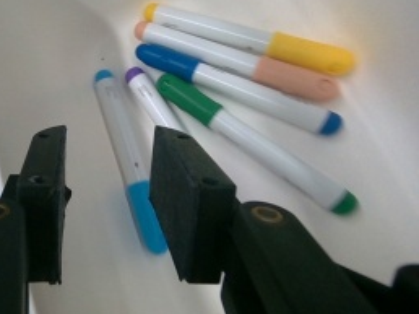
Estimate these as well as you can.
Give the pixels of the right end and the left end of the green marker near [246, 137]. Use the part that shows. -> [351, 210] and [160, 78]
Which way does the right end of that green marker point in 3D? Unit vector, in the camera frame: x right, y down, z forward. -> [0.79, 0.61, -0.01]
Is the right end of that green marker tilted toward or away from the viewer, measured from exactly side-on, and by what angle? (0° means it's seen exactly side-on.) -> 2 deg away
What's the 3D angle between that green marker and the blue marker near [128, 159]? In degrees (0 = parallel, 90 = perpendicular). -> 35 deg
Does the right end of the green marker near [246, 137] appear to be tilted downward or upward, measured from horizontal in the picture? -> Down
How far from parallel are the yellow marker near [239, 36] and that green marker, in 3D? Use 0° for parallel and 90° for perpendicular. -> 15 deg
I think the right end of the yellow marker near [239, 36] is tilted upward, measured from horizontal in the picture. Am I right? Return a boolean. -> False
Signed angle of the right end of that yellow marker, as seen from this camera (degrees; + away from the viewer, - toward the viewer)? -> -8
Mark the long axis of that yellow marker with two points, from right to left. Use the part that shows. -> [353, 66] and [144, 11]
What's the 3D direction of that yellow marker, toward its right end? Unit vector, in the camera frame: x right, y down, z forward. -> [0.92, 0.39, -0.08]
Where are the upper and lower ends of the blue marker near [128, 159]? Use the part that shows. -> [102, 70] and [156, 254]
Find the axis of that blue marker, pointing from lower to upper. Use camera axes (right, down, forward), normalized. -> [-0.33, -0.92, 0.23]
